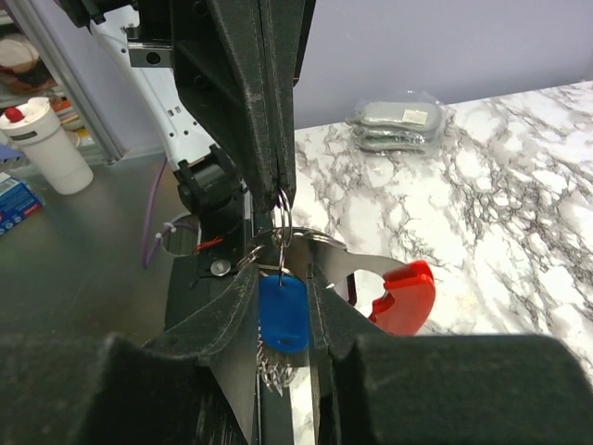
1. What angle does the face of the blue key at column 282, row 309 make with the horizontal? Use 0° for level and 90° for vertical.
56°.
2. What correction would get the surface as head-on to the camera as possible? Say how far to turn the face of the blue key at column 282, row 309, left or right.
Turn it 8° right.
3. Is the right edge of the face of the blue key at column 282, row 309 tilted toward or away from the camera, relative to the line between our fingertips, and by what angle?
5° toward the camera.
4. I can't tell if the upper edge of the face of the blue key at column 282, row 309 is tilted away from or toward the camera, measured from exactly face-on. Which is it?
Toward the camera.
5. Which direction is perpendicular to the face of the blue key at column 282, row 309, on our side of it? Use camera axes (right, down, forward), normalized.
(-0.09, 0.23, -0.97)
